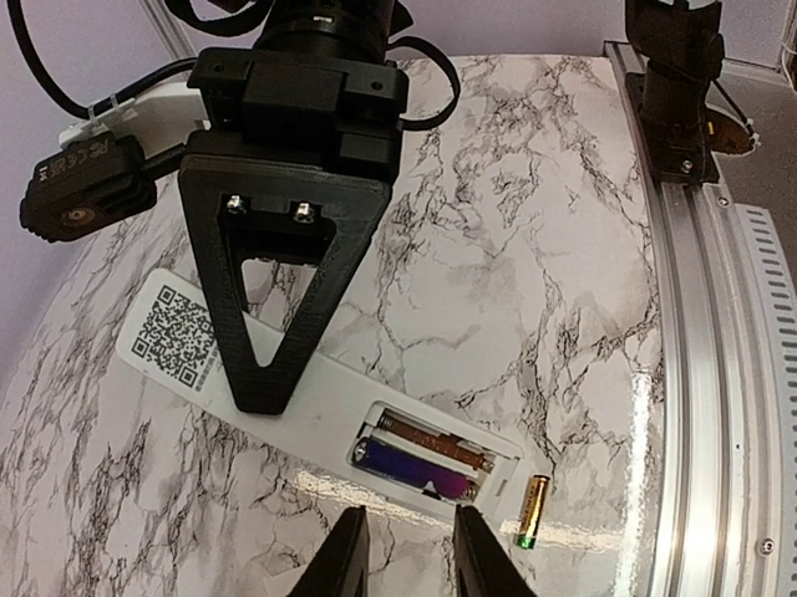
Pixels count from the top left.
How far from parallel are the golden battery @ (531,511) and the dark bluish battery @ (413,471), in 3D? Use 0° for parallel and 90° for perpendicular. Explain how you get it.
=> Ends: upper (539,474); lower (522,548)
Axis, lower to upper (right, down, forward): x=0.29, y=-0.82, z=0.50
Other ends: right (471,491); left (356,449)
Other axis, left to right: x=0.88, y=0.44, z=0.16
Result: 89 degrees.
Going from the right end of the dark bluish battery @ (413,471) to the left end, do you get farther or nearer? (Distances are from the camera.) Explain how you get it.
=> Ends: left (356,449); right (471,491)
Axis, right to left (right, down, forward): x=-0.88, y=-0.44, z=-0.16
Result: Nearer.
